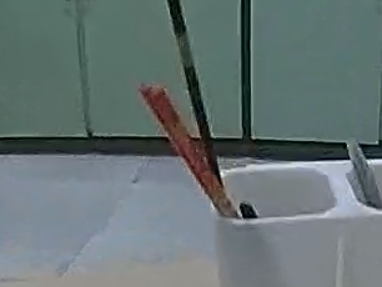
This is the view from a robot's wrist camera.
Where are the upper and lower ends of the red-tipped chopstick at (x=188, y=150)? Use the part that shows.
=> (x=145, y=82) and (x=232, y=218)
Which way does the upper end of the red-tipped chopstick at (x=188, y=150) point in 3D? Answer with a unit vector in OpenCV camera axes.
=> [-0.42, -0.65, -0.63]
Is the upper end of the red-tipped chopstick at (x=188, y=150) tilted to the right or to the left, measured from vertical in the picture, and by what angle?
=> to the left by 33 deg
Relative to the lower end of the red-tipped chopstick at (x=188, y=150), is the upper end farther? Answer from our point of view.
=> no
